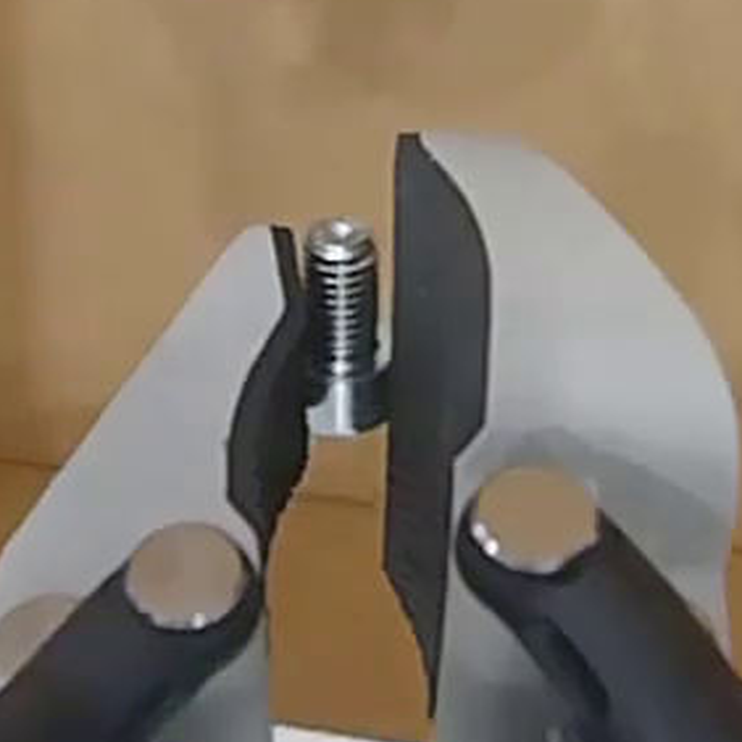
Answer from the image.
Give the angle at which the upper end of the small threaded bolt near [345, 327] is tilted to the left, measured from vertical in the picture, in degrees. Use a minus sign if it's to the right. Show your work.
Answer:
Ends: upper [341, 218]; lower [349, 438]
Result: 2
